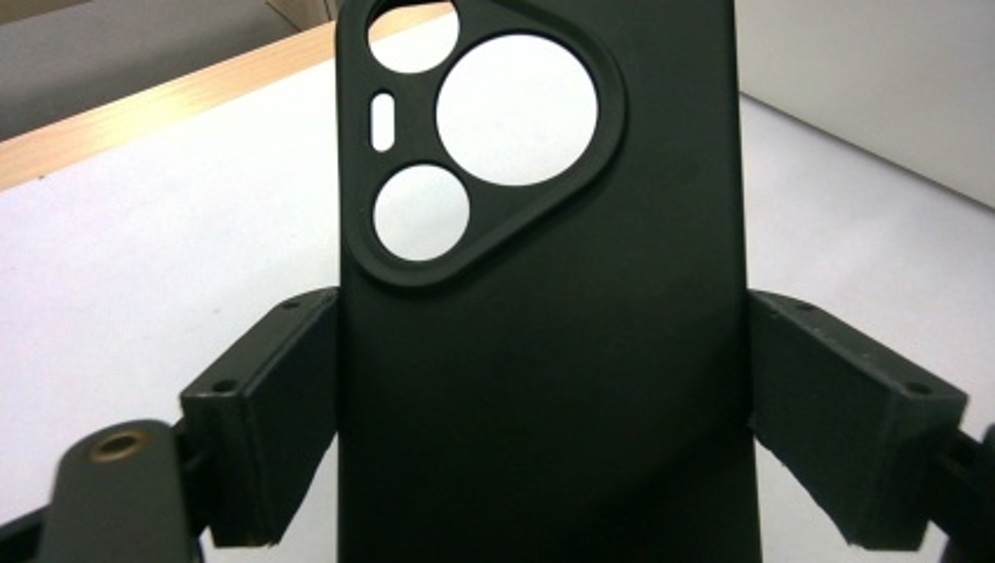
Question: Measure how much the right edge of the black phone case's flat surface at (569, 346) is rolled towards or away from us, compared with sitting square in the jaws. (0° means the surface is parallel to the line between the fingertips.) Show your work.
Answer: Normal (right, down, forward): x=-0.02, y=0.02, z=-1.00
Line between the fingertips: x=1.00, y=0.00, z=0.00
Result: 1° towards us

